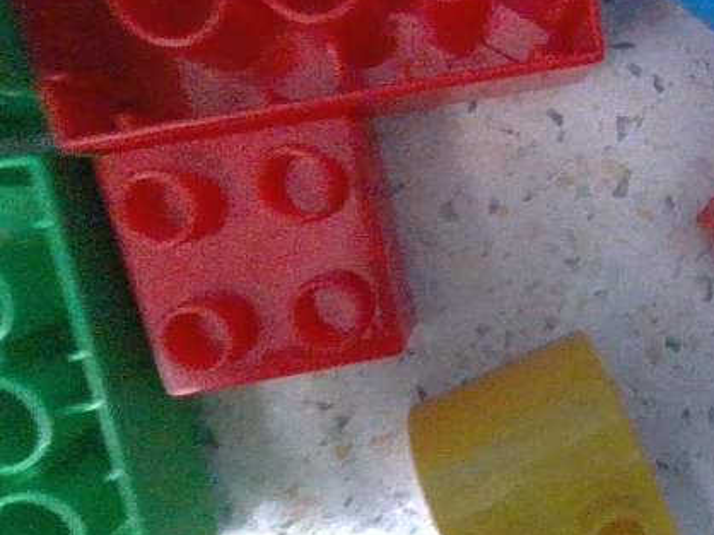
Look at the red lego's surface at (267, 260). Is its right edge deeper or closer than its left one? Closer.
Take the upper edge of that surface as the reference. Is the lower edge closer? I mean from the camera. No.
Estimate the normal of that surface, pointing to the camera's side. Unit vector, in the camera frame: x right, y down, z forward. (-0.16, 0.14, -0.98)
